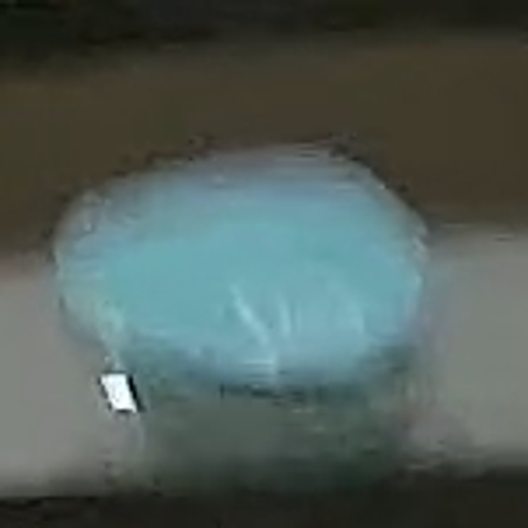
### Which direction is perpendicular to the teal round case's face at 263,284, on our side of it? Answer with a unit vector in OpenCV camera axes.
x=-0.14, y=-0.88, z=-0.45

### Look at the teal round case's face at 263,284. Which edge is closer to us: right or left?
The right edge.

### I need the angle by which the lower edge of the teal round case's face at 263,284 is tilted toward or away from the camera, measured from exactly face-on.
Toward the camera by 62 degrees.

